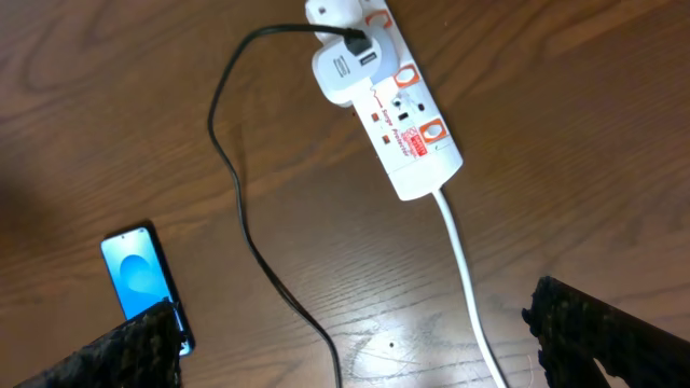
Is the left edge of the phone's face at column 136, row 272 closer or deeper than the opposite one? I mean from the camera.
deeper
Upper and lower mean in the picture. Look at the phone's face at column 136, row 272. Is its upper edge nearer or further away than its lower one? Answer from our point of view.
nearer
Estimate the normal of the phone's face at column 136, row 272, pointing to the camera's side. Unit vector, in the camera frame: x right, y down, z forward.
[-0.20, 0.12, -0.97]
